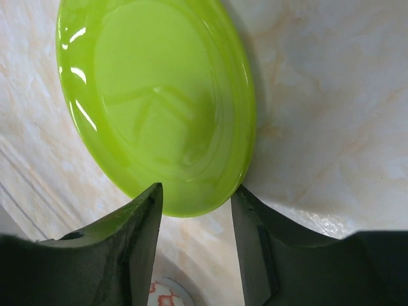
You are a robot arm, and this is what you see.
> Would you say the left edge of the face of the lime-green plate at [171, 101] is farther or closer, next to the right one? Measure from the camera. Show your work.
Normal (right, down, forward): (-0.54, 0.37, -0.76)
Result: Farther.
